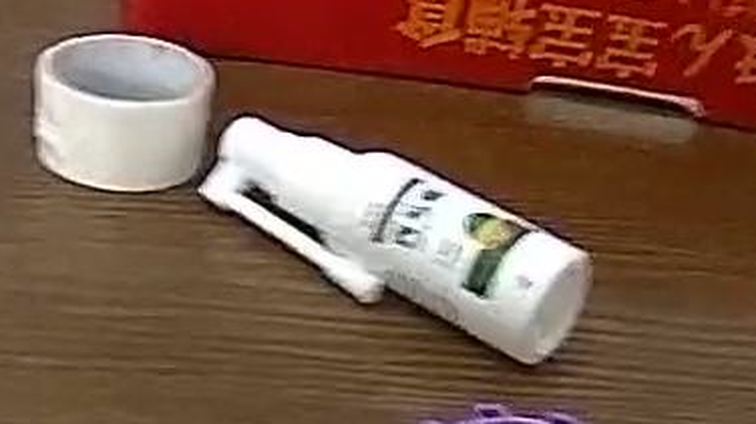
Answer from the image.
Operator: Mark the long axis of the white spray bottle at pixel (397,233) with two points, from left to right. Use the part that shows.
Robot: (215,151) and (577,320)
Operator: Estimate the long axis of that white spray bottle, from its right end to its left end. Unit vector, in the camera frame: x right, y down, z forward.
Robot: [-0.79, -0.35, 0.51]
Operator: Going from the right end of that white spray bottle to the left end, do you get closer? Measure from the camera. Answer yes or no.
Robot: No
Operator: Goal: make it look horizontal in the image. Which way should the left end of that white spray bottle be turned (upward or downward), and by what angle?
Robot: Turn it 25 deg down
